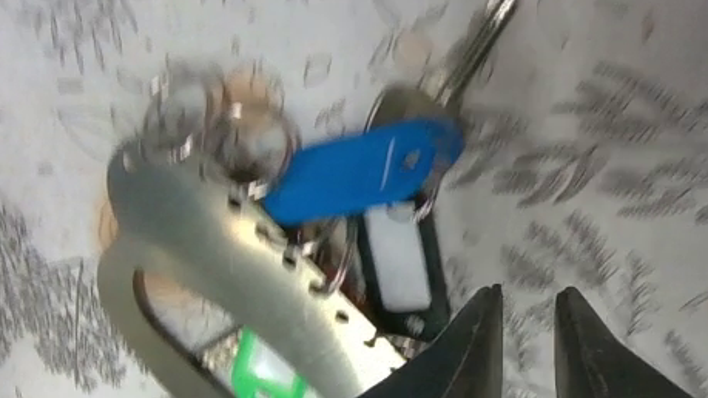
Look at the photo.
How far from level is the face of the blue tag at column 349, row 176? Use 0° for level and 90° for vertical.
31 deg.
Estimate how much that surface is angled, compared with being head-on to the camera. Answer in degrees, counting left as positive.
36
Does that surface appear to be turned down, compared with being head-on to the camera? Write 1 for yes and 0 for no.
0
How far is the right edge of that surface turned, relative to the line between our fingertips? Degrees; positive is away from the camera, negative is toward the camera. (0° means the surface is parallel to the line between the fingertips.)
-20
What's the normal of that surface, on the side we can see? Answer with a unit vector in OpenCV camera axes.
[-0.57, -0.21, -0.80]
